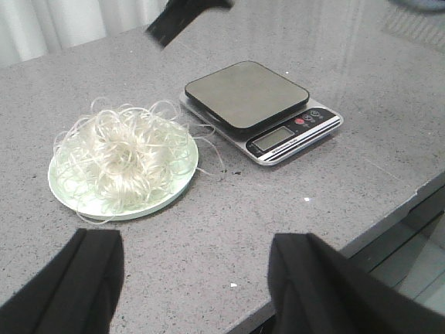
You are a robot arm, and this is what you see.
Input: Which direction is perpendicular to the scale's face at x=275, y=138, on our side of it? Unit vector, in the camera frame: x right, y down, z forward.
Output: (0.06, -0.67, -0.74)
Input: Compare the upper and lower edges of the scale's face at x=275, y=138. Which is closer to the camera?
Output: lower
